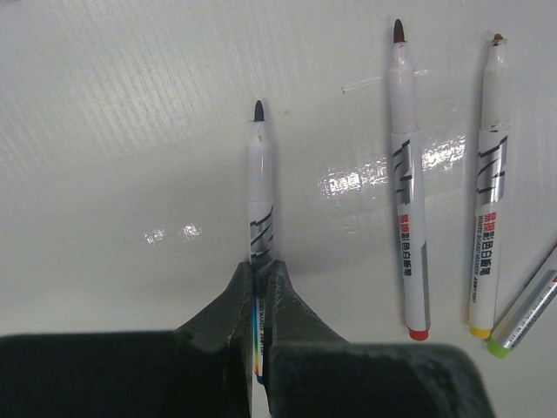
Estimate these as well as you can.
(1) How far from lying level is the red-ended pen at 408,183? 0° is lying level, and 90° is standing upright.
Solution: 1°
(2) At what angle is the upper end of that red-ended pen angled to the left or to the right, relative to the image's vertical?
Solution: 4° to the left
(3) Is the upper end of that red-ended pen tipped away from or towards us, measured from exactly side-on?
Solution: Towards us
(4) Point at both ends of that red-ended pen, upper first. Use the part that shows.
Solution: 396,20 and 418,340
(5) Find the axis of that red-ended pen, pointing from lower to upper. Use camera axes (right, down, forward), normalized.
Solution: (-0.22, -0.89, -0.39)
